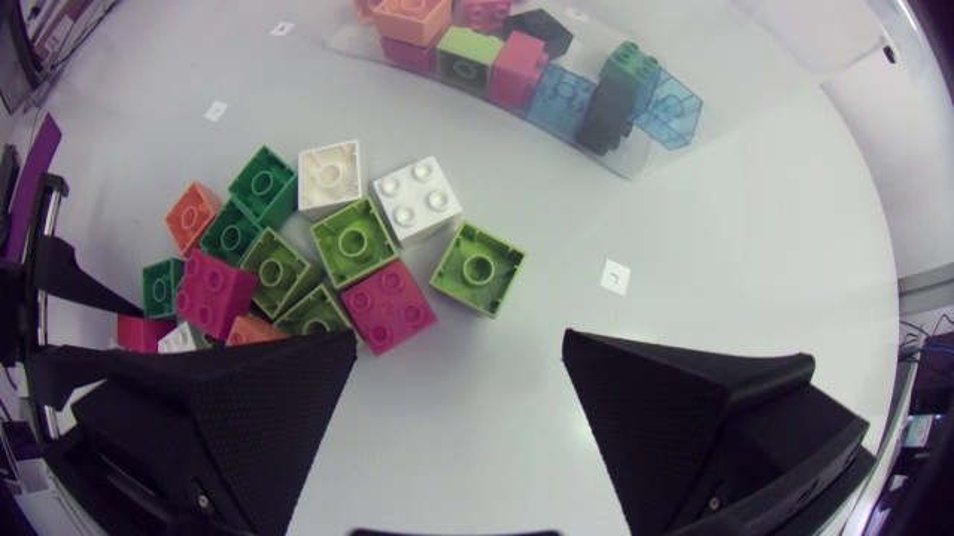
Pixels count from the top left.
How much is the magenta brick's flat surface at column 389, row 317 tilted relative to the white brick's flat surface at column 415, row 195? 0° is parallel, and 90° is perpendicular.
2 degrees
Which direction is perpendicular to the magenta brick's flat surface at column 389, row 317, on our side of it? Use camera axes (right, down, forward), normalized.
[0.06, -0.15, -0.99]
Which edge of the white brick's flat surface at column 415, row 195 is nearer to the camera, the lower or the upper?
lower
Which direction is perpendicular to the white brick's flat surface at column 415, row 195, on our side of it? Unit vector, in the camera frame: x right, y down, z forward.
[0.10, -0.15, -0.98]
